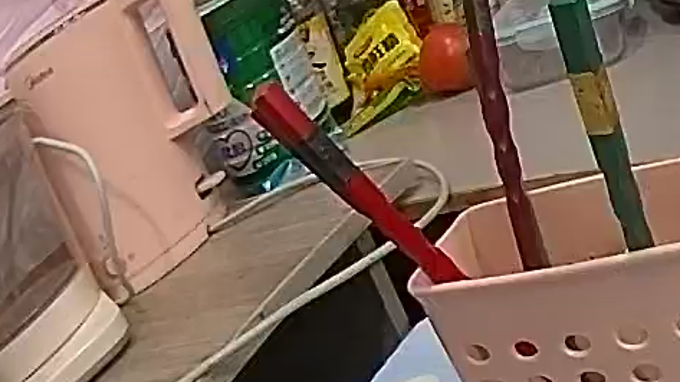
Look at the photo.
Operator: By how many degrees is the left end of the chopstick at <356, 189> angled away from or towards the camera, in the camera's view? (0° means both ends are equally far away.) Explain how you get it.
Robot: Ends: left <255, 92>; right <460, 284>
Axis, right to left (right, down, forward): [-0.72, -0.62, -0.32]
Result: Towards by 20°
